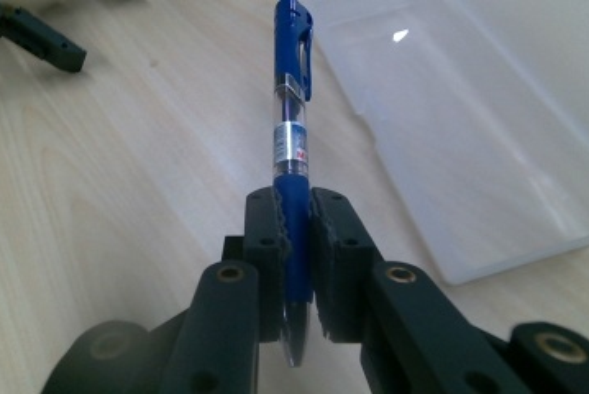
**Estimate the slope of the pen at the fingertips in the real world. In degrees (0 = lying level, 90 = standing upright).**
7 degrees

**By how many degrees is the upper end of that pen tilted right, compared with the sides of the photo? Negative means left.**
-2

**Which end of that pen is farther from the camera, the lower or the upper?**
upper

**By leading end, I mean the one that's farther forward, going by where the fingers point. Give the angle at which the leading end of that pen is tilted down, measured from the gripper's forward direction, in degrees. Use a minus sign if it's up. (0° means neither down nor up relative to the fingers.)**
-51

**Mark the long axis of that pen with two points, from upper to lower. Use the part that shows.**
<289, 0> and <299, 365>

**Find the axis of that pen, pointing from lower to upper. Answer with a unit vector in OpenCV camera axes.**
(-0.02, -0.93, 0.37)

